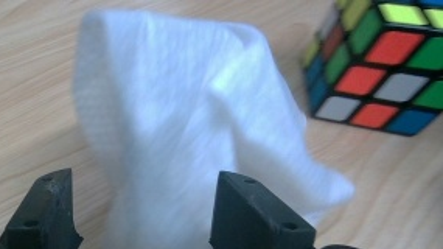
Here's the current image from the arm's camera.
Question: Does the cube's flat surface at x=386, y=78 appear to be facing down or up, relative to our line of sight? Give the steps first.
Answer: Normal (right, down, forward): (-0.04, 0.65, -0.76)
Result: down

